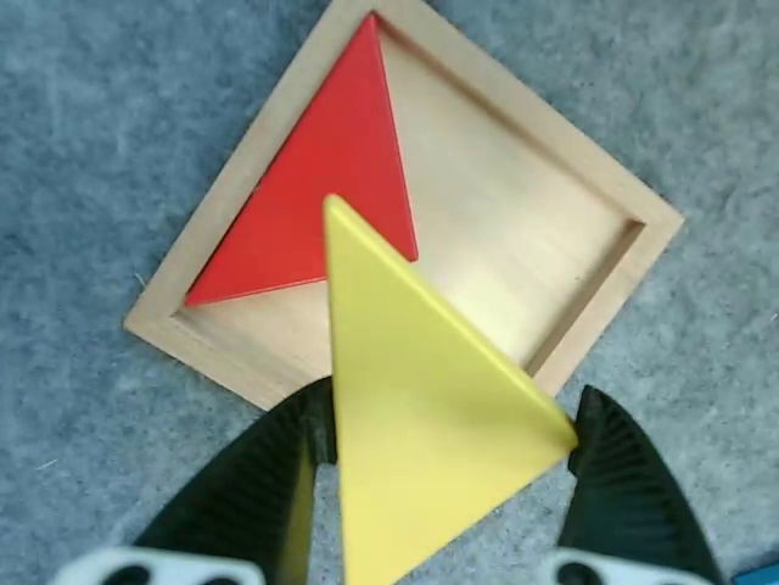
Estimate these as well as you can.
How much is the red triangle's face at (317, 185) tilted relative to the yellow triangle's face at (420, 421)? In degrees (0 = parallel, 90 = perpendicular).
16 deg

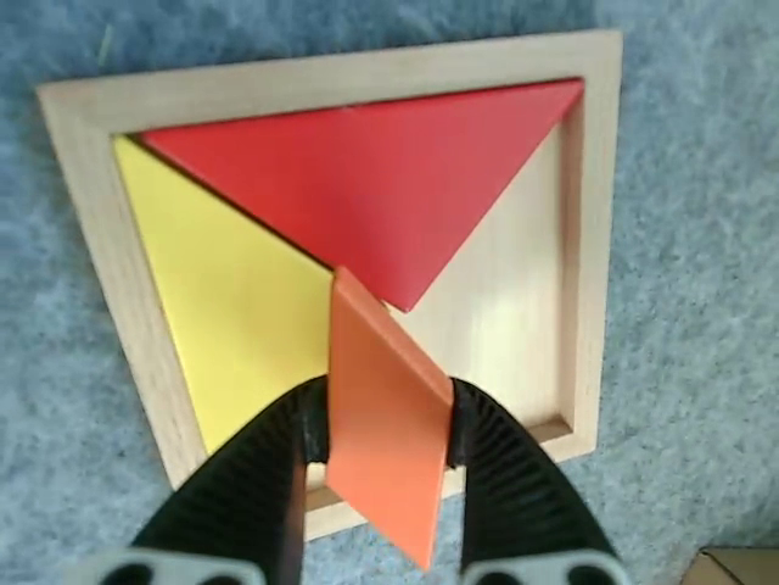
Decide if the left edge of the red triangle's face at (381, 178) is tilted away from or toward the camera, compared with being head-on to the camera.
toward

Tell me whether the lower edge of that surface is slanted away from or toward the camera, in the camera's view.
away

